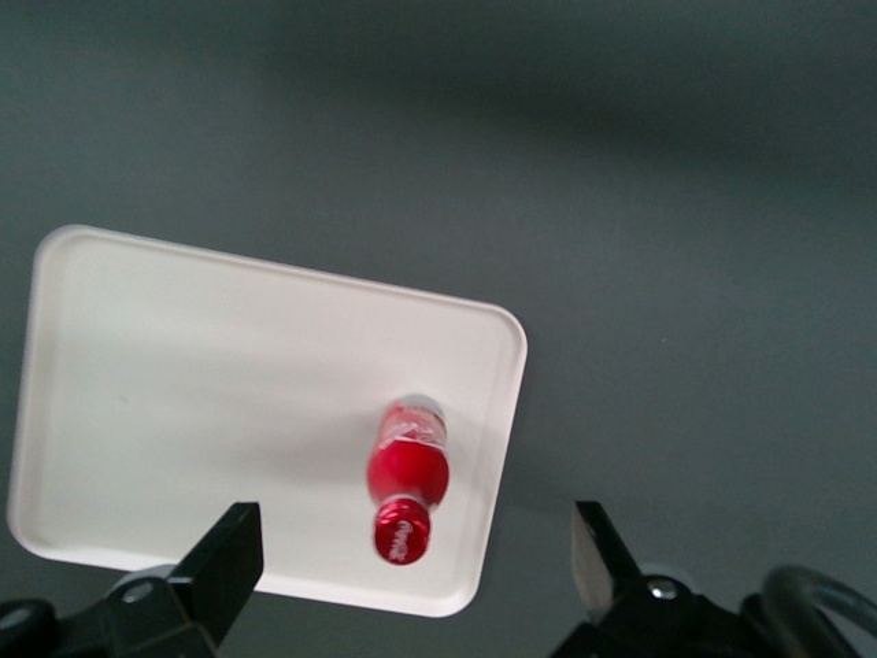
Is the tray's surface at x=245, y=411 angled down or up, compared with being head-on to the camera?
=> Down.
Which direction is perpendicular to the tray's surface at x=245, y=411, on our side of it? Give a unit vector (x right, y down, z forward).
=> [0.05, 0.13, -0.99]
